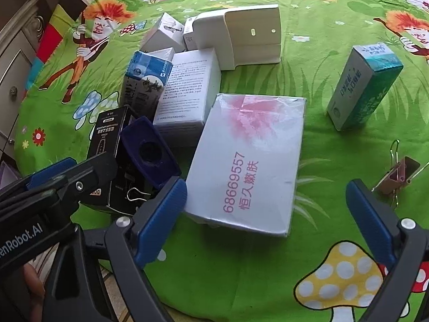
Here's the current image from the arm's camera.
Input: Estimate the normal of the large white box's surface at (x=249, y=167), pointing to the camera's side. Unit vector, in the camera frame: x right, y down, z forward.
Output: x=-0.27, y=-0.36, z=-0.89
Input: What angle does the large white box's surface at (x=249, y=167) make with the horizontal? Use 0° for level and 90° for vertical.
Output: 1°
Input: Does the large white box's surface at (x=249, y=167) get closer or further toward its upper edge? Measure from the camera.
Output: further
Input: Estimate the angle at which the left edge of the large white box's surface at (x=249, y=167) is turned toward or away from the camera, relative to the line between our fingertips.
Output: 3° away
